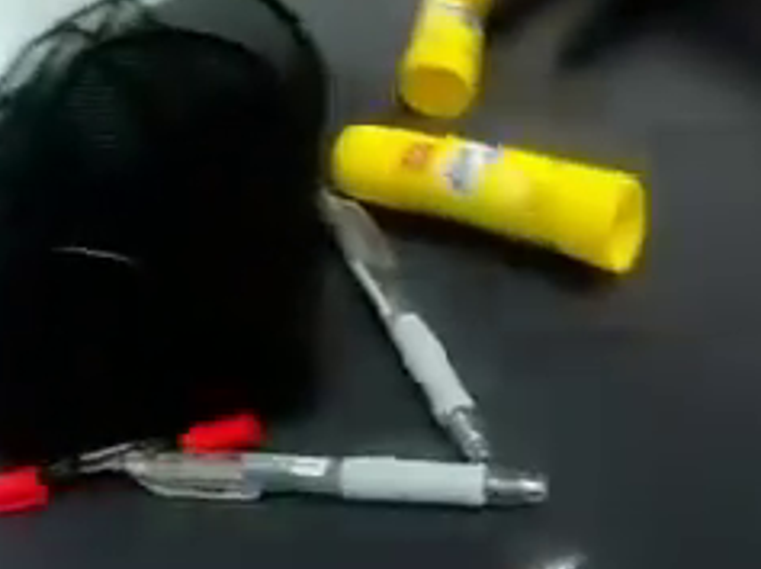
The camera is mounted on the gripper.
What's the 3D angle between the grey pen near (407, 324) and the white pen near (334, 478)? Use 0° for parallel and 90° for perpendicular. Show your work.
Ends: upper (329, 189); lower (479, 463)
Axis, lower to upper (right, down, forward): (-0.31, -0.58, 0.75)
Other ends: right (547, 485); left (119, 471)
Other axis, left to right: (0.93, -0.09, -0.35)
Result: 59 deg
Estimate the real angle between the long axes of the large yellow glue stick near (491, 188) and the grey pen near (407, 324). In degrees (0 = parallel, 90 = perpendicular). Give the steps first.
Ends: left (333, 158); right (646, 230)
Axis, right to left (right, down, forward): (-0.76, -0.24, 0.60)
Other ends: upper (329, 189); lower (479, 463)
Other axis, lower to upper: (-0.31, -0.58, 0.75)
Result: 33 deg
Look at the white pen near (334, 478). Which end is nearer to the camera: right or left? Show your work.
Ends: left (119, 471); right (547, 485)
Axis, right to left (right, down, forward): (-0.93, 0.09, 0.35)
Result: Right
